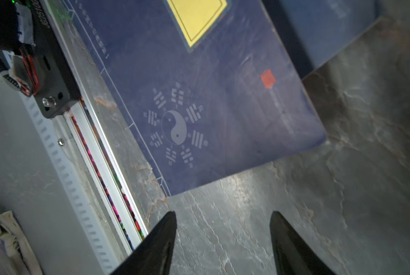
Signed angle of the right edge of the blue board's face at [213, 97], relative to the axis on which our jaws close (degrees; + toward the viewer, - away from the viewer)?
27

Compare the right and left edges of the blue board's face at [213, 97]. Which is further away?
left

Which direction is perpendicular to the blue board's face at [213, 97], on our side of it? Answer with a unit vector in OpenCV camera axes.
(-0.54, 0.26, -0.80)

